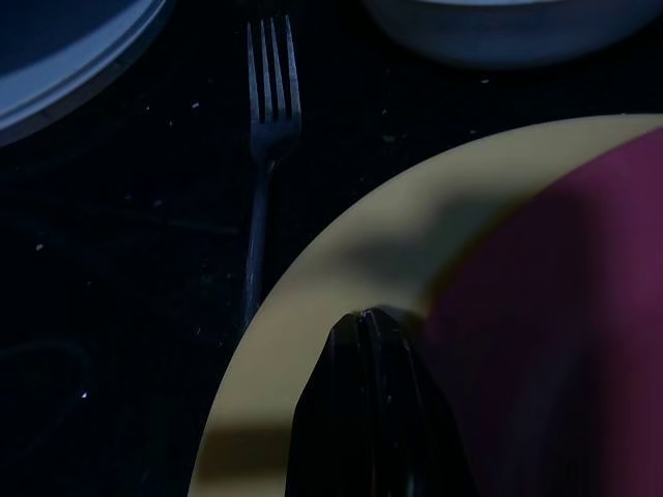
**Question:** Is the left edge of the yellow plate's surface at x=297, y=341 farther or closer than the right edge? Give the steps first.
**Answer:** Normal (right, down, forward): [-0.14, -0.40, -0.91]
Result: Farther

